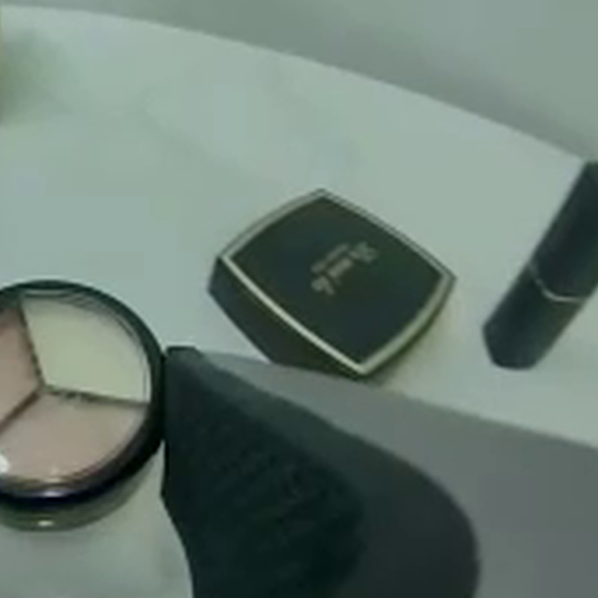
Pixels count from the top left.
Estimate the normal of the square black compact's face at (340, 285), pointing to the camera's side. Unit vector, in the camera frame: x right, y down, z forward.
[0.23, -0.61, -0.75]
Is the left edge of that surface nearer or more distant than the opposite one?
Nearer.
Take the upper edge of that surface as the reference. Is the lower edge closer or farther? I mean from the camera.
Closer.
